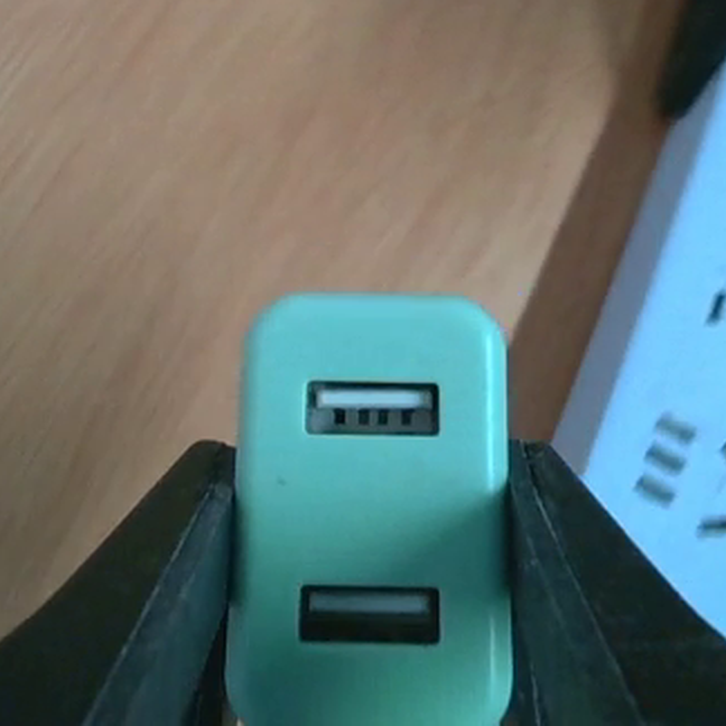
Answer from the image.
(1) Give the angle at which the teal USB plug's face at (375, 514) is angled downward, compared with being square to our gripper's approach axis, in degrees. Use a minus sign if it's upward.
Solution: -42
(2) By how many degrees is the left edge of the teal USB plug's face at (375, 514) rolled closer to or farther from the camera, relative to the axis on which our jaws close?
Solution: 0 degrees
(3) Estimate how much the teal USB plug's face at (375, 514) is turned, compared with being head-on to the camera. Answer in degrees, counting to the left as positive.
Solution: 0
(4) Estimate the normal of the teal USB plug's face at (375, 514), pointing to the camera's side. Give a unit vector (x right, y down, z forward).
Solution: (-0.01, -0.07, -1.00)
